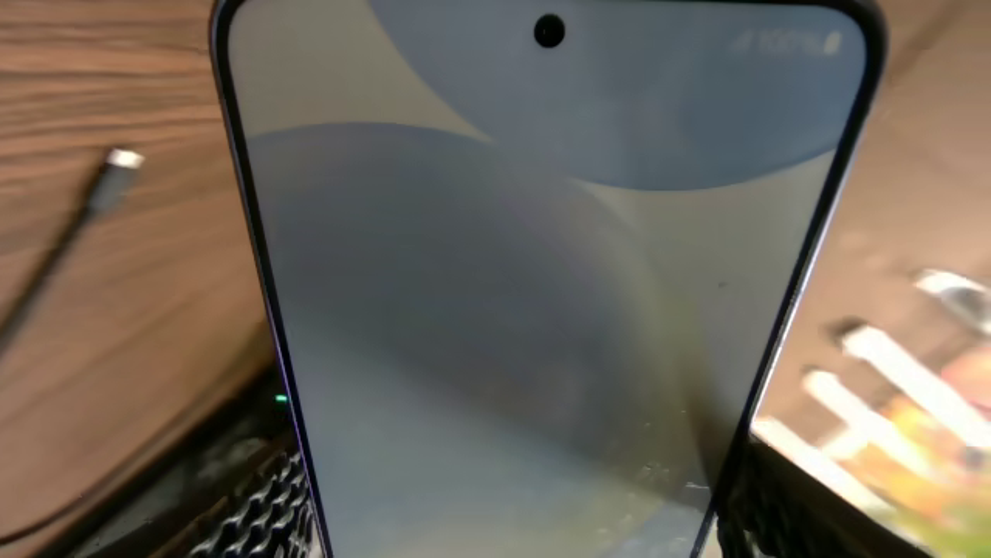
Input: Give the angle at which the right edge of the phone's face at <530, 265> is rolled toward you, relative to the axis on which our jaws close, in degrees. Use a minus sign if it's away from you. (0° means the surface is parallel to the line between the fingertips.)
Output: 2
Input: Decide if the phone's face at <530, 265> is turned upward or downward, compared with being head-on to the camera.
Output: down
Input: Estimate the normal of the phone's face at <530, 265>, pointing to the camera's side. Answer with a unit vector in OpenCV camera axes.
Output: x=-0.05, y=0.42, z=-0.91
